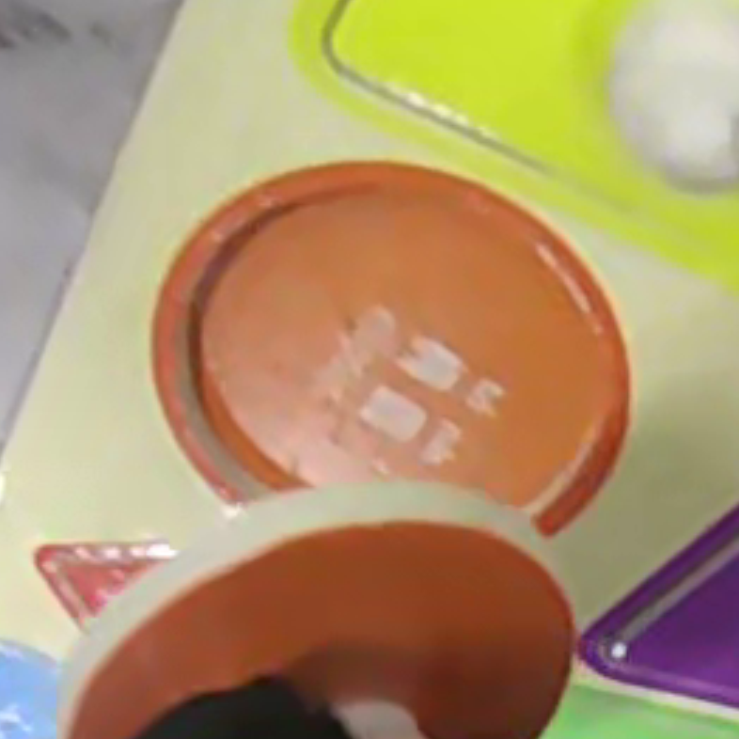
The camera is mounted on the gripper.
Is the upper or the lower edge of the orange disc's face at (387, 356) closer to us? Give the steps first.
Normal (right, down, forward): [-0.31, 0.66, -0.68]
Result: Upper.
